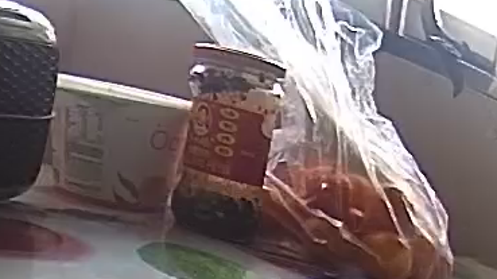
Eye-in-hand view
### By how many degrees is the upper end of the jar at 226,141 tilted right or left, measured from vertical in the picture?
8° right

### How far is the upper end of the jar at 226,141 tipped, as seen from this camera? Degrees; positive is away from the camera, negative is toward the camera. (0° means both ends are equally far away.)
-5

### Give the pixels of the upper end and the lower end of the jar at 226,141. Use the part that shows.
238,49 and 211,235

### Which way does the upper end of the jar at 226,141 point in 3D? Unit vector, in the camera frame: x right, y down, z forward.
x=0.21, y=-0.98, z=-0.07

